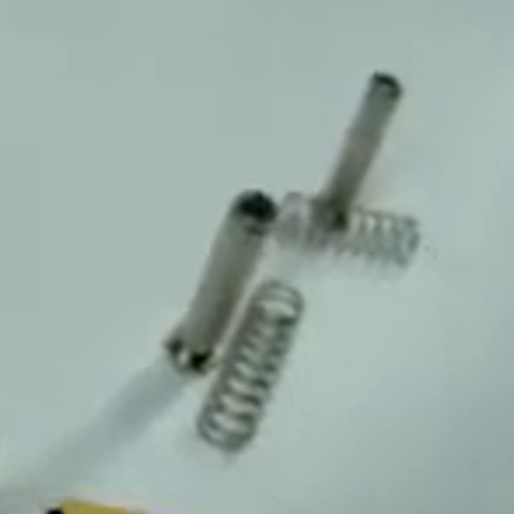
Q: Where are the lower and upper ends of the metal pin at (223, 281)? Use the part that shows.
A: (183, 368) and (261, 192)
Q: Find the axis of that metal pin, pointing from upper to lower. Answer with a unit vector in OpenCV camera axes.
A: [-0.30, 0.65, 0.69]
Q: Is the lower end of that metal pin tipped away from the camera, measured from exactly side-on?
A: Yes
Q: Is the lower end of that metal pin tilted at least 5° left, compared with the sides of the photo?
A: Yes
